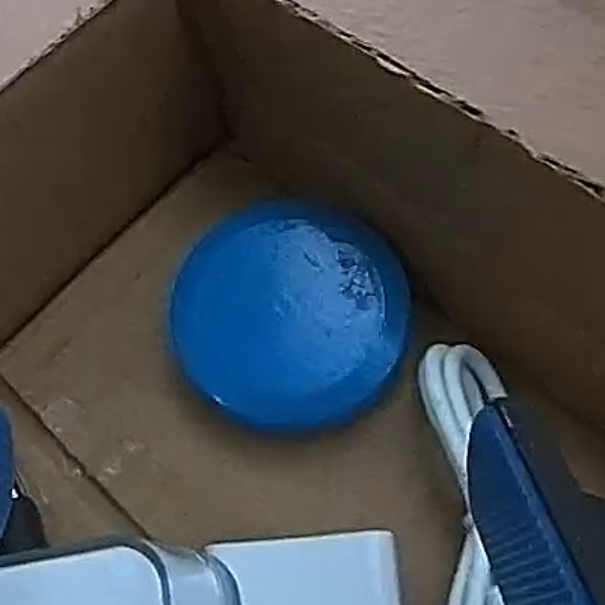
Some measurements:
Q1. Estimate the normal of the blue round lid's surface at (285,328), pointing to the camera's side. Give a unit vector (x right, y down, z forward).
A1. (-0.07, -0.37, -0.93)

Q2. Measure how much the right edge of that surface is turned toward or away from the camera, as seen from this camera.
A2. 5 degrees toward

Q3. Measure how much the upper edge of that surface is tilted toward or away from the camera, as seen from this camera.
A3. 20 degrees away

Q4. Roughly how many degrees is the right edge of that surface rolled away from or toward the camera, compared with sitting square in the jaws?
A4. 8 degrees toward

